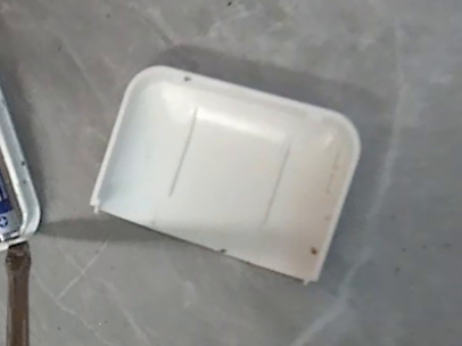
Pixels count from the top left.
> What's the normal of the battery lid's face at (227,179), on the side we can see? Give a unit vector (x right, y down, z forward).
x=-0.11, y=-0.03, z=-0.99
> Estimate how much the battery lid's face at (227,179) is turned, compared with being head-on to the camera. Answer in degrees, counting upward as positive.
1
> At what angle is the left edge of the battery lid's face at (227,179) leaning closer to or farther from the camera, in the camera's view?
7 degrees farther
